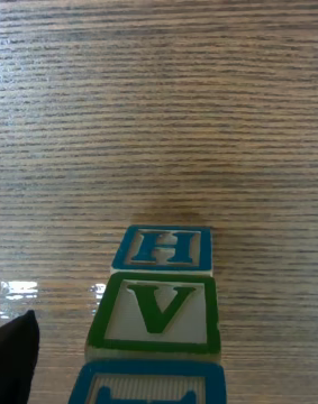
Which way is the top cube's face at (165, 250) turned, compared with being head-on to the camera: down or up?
Up.
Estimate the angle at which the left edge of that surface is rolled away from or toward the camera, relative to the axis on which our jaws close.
1 degree toward the camera.
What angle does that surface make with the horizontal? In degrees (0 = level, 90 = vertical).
89 degrees.
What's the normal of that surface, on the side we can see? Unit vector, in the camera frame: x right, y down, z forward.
x=0.00, y=-0.93, z=-0.36
